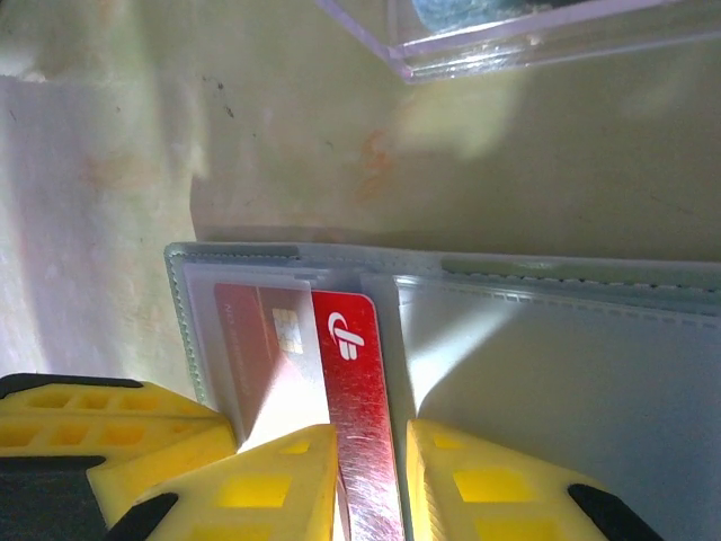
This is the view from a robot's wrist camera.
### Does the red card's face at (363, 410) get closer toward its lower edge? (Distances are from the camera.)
no

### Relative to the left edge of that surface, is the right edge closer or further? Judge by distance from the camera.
closer

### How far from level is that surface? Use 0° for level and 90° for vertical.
7 degrees

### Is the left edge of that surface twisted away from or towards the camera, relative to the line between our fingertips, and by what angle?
32 degrees away

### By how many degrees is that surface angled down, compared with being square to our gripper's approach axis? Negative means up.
-6

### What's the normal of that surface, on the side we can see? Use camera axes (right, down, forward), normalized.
(-0.54, 0.29, -0.79)

